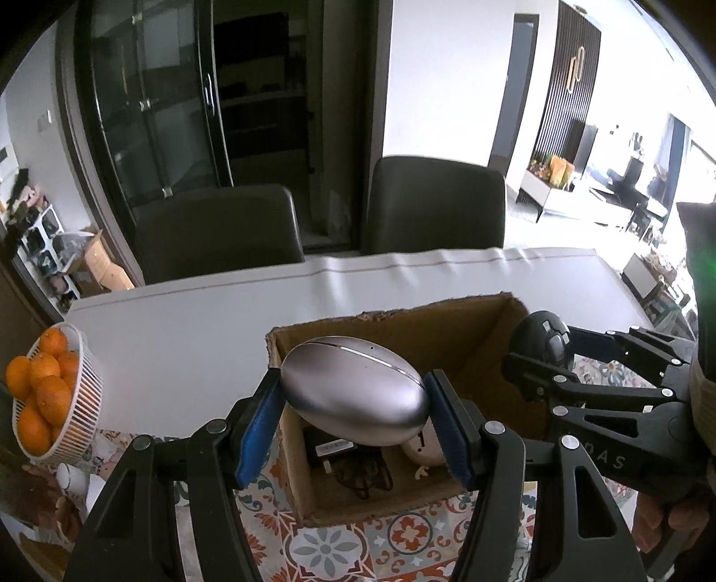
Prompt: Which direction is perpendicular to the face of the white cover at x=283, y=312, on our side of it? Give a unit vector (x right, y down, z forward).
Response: x=0.04, y=-0.68, z=-0.73

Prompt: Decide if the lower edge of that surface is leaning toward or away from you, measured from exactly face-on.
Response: toward me

